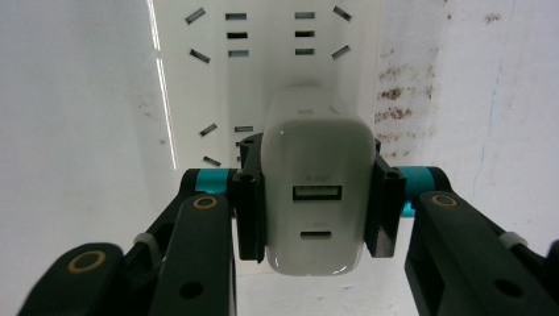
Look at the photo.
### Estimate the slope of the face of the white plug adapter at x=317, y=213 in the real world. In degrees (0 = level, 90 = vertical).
4 degrees.

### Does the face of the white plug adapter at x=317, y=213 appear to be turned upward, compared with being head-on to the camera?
No.

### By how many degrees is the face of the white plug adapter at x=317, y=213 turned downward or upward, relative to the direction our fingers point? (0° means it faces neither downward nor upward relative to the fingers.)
2 degrees down.

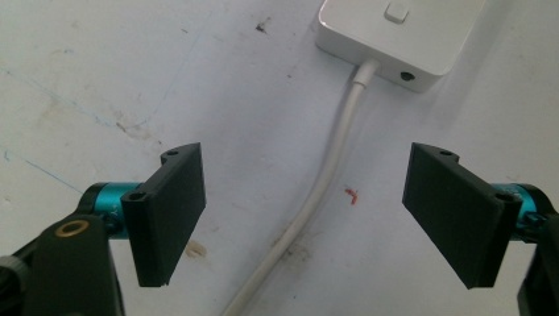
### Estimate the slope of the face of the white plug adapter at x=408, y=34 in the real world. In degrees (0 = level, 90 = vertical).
2 degrees.

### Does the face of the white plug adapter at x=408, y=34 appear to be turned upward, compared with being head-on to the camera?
Yes.

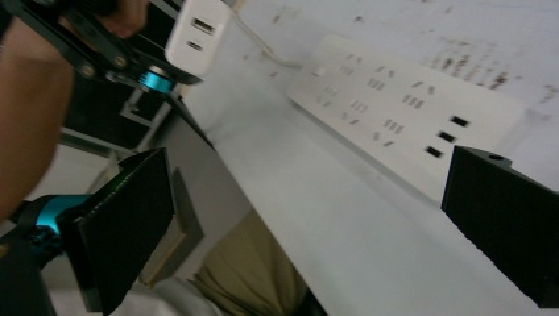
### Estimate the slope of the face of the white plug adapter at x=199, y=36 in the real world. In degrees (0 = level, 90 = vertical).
66 degrees.

